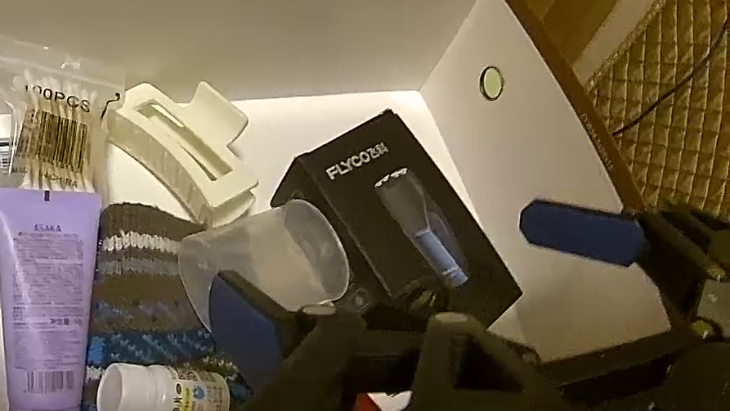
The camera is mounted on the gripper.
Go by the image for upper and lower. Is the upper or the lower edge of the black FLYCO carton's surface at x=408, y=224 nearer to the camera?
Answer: The lower edge
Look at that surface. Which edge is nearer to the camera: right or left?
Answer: The left edge
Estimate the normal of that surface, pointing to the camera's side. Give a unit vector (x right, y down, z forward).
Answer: [0.44, -0.49, -0.76]
